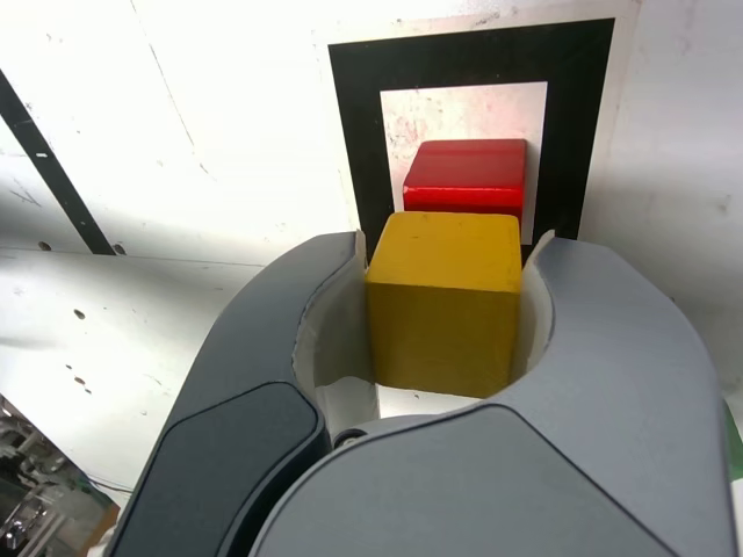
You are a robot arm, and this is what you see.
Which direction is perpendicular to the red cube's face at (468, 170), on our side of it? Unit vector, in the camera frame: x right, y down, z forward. [-0.14, -0.78, -0.61]
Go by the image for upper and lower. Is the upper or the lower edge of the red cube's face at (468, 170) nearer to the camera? lower
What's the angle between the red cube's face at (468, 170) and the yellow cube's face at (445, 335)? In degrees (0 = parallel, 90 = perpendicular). 80 deg
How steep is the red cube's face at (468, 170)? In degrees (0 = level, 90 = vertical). 89 deg
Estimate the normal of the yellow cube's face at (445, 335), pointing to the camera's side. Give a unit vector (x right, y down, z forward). [-0.26, 0.48, -0.84]
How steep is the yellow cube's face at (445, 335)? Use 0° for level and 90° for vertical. 11 deg
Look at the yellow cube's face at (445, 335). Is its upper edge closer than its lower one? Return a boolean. true
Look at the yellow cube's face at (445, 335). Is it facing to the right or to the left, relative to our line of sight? left
